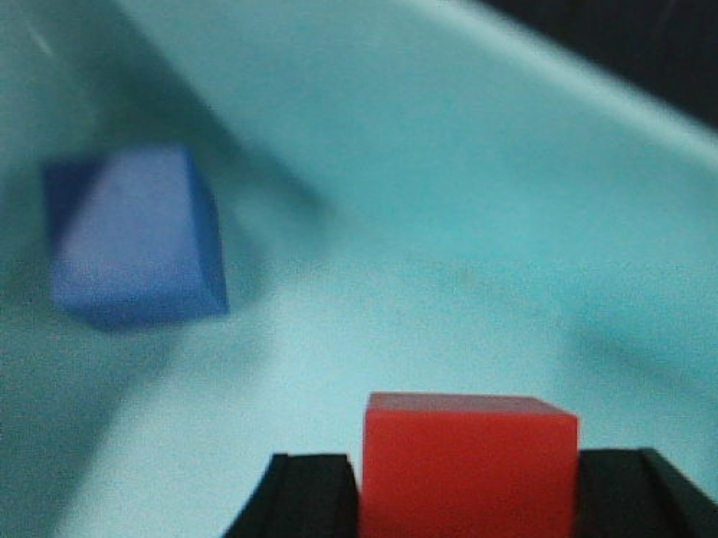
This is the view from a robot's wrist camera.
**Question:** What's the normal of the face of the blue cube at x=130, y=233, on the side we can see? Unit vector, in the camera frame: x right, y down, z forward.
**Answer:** [-0.01, -0.25, -0.97]

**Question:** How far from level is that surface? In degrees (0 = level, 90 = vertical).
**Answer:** 2 degrees

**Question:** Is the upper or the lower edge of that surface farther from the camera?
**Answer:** The upper edge

